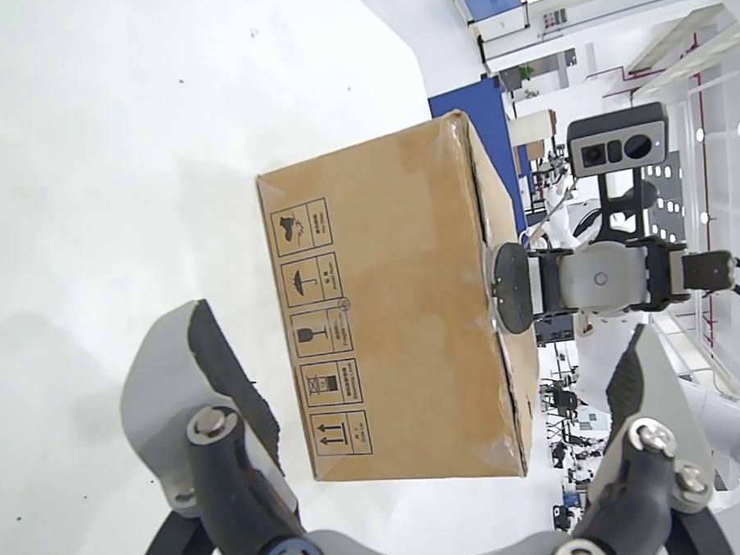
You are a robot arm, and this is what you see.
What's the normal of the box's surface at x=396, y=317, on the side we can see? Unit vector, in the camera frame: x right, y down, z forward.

[-0.42, 0.02, -0.91]

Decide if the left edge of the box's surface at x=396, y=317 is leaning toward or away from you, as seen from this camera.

Away.

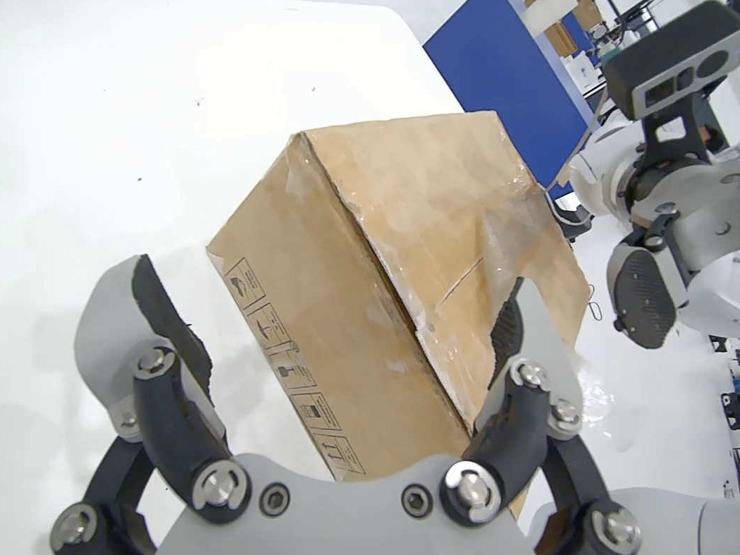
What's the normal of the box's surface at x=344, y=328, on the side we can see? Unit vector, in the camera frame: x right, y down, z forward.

[-0.55, 0.36, -0.75]

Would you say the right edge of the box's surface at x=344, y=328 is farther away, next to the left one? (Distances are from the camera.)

Nope.

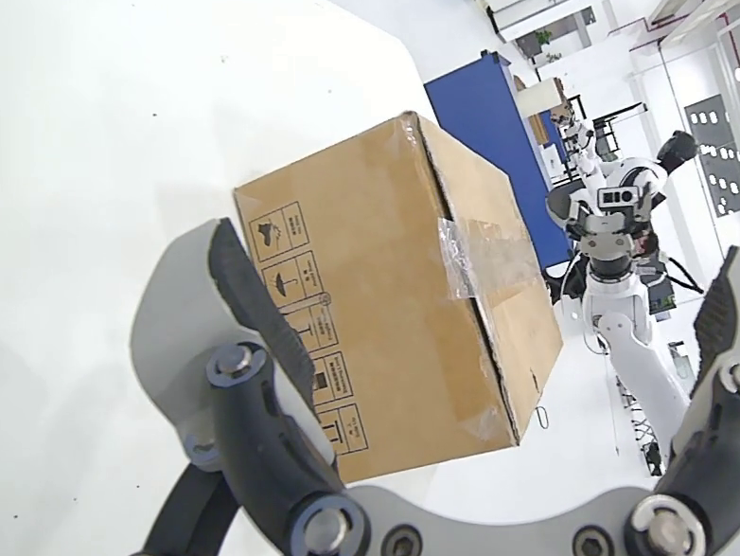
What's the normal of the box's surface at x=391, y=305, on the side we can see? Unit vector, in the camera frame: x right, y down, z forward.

[-0.46, 0.06, -0.89]

